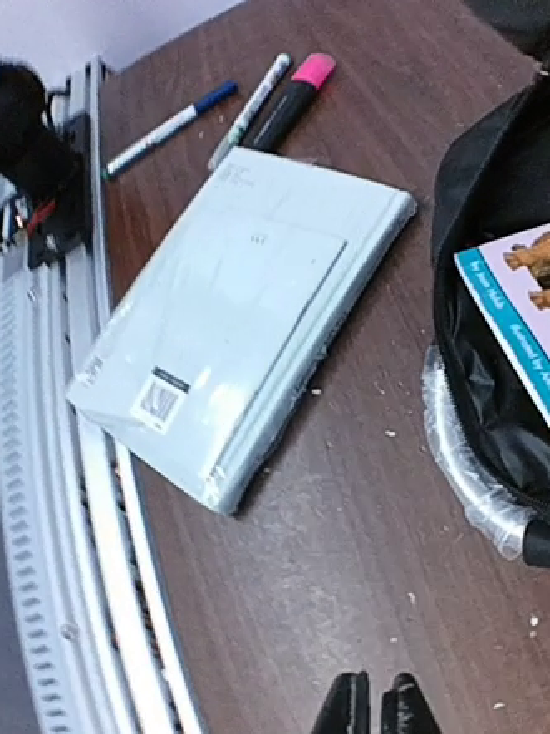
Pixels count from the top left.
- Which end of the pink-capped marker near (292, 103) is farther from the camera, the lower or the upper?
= upper
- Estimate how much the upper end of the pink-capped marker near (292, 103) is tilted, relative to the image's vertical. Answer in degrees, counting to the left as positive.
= -35
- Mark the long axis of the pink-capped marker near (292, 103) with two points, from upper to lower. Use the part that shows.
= (327, 55) and (258, 153)
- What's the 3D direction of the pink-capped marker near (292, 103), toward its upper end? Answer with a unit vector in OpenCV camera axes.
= (0.45, -0.88, 0.11)
